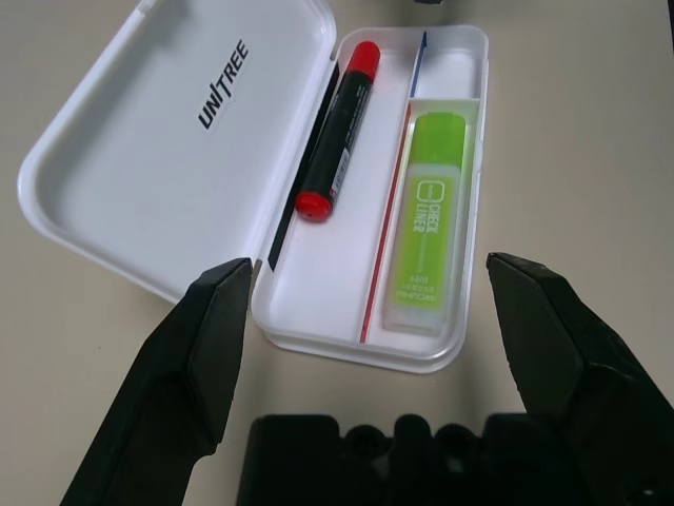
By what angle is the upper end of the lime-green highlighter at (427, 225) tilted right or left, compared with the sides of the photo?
7° right
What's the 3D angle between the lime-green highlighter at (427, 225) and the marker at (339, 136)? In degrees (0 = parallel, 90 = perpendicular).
3°
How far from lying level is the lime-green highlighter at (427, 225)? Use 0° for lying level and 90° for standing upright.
1°
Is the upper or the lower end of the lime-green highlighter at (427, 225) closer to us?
lower
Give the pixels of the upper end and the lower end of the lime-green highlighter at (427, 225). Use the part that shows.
(441, 112) and (413, 334)
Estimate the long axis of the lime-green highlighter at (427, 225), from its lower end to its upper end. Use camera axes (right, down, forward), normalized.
(0.21, -0.86, 0.46)
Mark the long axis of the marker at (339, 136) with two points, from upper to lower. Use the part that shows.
(372, 42) and (309, 220)
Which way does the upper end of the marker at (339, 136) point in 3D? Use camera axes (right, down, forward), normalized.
(0.25, -0.84, 0.48)
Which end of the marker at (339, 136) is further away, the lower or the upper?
upper
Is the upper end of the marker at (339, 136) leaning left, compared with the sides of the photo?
no
